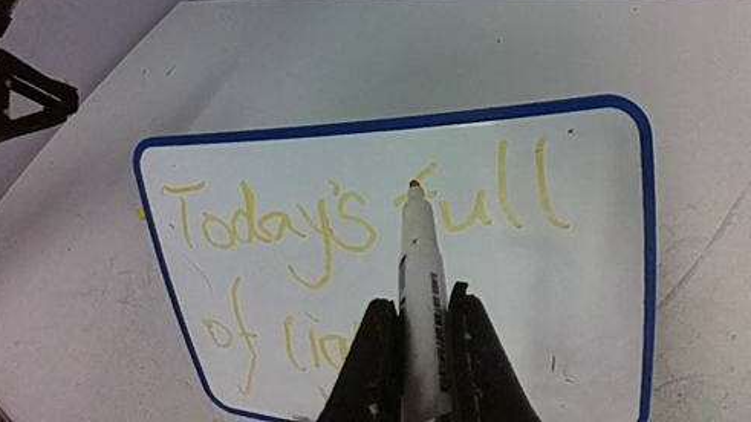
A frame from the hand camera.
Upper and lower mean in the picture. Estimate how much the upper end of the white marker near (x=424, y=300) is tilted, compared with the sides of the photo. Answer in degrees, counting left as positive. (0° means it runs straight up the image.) 2
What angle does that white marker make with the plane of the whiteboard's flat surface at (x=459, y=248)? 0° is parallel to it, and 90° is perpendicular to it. 73°
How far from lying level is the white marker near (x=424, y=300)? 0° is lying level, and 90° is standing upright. 24°
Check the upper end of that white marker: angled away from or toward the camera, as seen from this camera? Away
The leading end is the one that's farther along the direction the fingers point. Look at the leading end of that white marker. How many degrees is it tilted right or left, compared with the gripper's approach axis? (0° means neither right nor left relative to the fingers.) 1° left
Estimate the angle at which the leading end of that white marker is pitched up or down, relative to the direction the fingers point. 14° down
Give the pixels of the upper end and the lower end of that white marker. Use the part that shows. (x=419, y=180) and (x=429, y=421)
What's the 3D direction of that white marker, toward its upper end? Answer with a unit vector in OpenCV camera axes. [0.06, -0.49, 0.87]
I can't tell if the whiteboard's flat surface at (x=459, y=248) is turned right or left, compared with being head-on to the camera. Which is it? Left
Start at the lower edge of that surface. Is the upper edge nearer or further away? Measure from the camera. Nearer
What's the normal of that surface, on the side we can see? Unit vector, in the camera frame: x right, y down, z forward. [-0.31, 0.35, -0.88]
